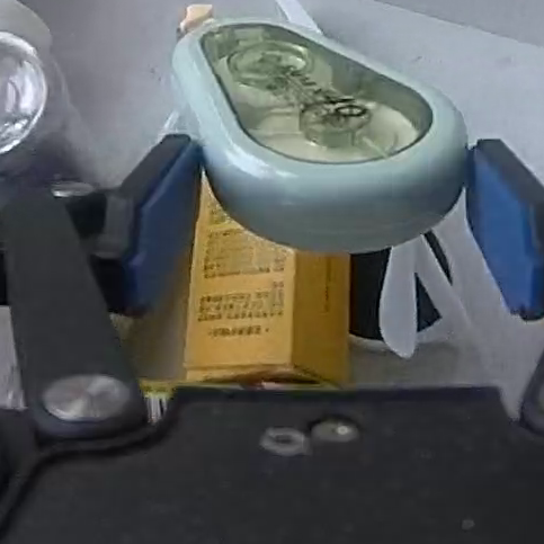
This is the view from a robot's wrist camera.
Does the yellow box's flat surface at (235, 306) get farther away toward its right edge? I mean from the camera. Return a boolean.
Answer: False
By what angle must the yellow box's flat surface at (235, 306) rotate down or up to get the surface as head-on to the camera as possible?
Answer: Turn it 19° down.
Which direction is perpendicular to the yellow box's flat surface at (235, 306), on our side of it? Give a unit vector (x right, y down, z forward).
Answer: x=-0.44, y=-0.32, z=-0.84
